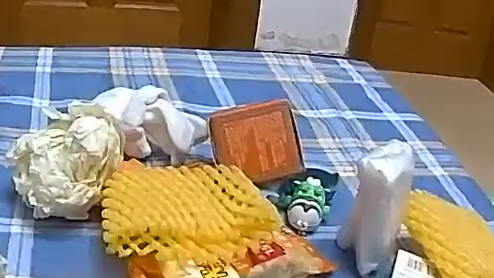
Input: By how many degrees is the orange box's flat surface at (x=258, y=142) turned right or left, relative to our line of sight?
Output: 5 deg right
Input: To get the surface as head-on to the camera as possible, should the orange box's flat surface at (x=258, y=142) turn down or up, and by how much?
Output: turn it 4 deg up
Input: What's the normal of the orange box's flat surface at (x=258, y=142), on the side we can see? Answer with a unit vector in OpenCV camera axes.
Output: x=0.07, y=0.06, z=-1.00
